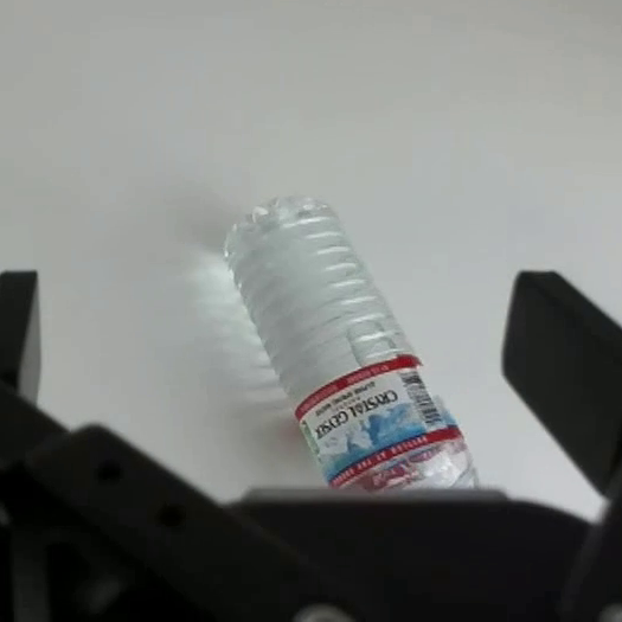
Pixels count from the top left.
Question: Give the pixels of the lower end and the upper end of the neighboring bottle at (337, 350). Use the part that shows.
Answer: (419, 511) and (263, 204)

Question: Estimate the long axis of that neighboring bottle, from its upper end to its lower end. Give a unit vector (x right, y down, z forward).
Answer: (0.40, 0.82, -0.41)

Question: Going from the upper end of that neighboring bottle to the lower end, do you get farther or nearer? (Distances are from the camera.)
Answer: nearer

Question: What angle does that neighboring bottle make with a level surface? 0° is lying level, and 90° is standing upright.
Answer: 4°

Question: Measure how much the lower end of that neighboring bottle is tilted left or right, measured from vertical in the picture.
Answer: 27° right

